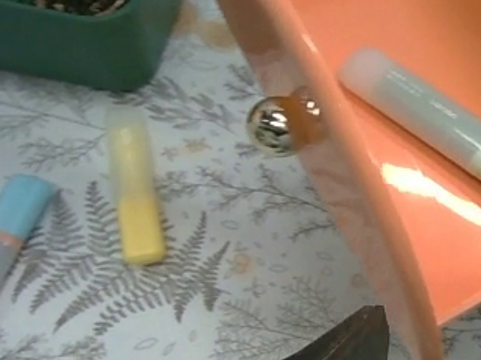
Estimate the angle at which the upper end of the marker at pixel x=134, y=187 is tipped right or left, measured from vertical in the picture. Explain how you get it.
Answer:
Ends: upper x=124, y=108; lower x=144, y=263
Result: 7° left
